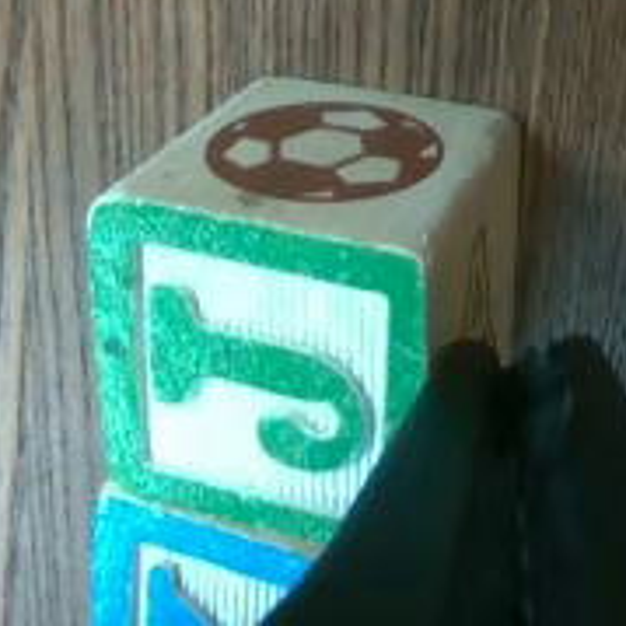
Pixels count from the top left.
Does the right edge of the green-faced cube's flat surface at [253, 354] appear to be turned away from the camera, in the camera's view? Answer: no
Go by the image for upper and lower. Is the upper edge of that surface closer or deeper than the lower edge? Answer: closer
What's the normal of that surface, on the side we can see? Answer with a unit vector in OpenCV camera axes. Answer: x=-0.38, y=0.48, z=-0.79
